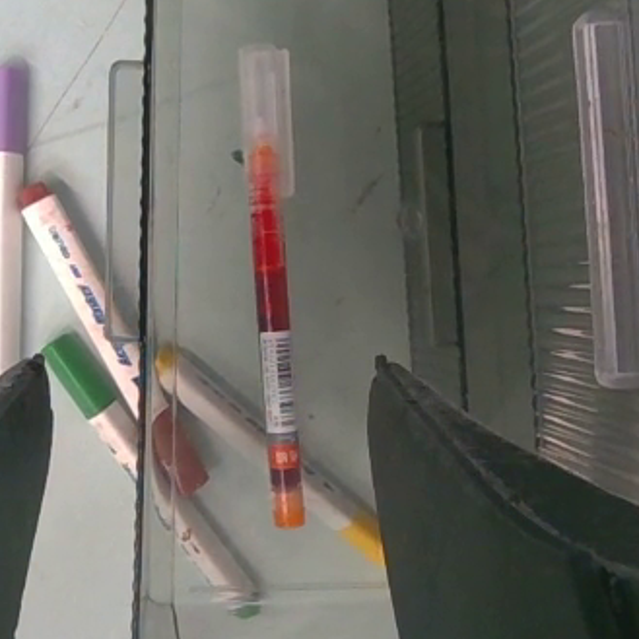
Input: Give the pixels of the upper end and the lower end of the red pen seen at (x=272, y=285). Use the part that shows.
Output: (x=259, y=45) and (x=285, y=527)
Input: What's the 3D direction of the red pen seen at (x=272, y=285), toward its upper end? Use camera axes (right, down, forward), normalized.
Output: x=-0.05, y=-1.00, z=-0.03
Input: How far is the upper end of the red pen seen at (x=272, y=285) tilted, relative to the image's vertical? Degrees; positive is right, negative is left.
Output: -3
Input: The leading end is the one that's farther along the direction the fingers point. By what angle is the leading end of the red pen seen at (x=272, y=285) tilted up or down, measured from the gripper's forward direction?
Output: 38° up
